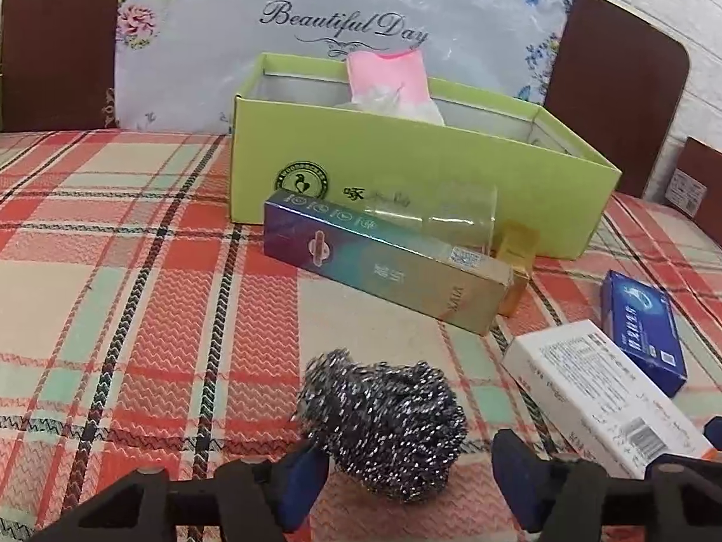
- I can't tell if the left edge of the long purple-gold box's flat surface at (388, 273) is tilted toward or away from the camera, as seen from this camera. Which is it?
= Away
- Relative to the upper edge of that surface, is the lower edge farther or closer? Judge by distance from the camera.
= Farther
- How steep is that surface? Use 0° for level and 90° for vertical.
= 89 degrees
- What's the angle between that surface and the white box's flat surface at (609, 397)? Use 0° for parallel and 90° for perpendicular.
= 89 degrees
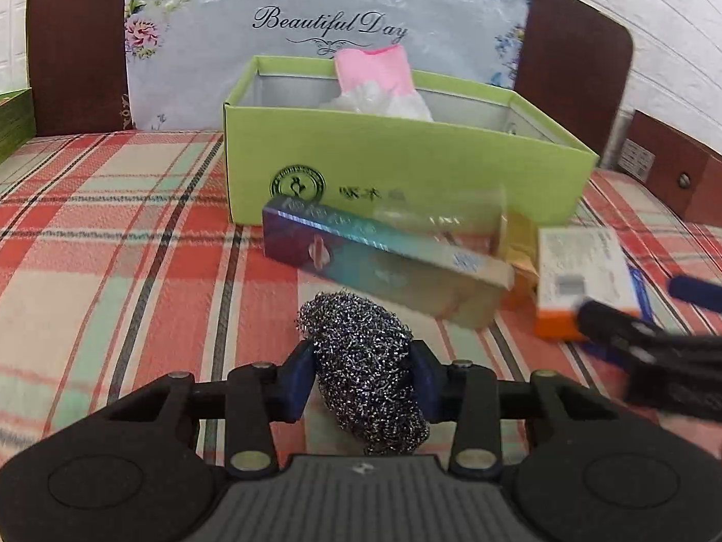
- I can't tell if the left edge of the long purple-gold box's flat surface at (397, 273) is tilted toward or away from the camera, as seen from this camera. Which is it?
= Away
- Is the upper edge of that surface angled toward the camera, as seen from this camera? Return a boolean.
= True
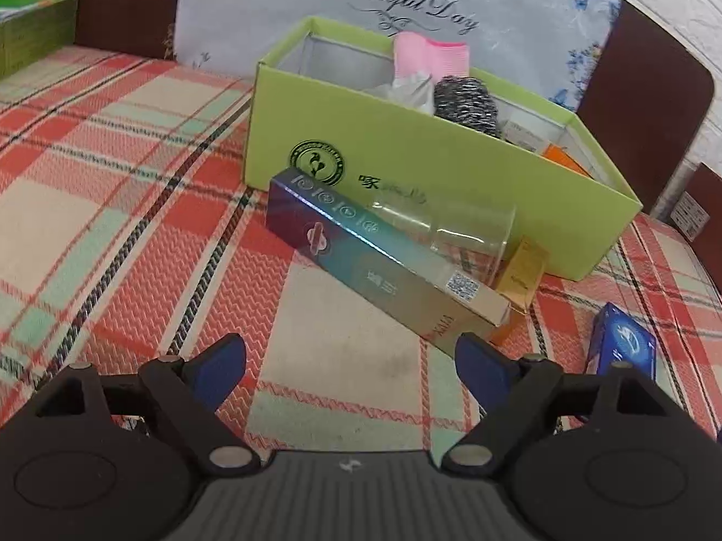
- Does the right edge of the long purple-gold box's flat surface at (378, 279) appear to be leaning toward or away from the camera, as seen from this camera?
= Toward
